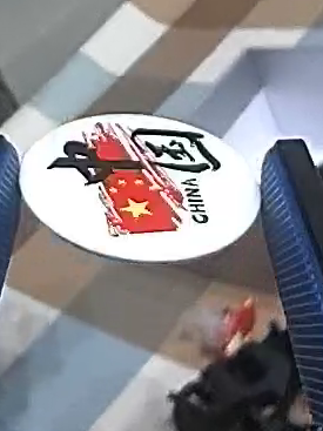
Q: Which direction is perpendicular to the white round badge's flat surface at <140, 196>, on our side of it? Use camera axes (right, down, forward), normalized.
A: [0.13, -0.73, -0.67]
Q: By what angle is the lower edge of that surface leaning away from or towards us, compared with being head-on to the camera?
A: 49 deg towards us
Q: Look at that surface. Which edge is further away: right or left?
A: the right edge
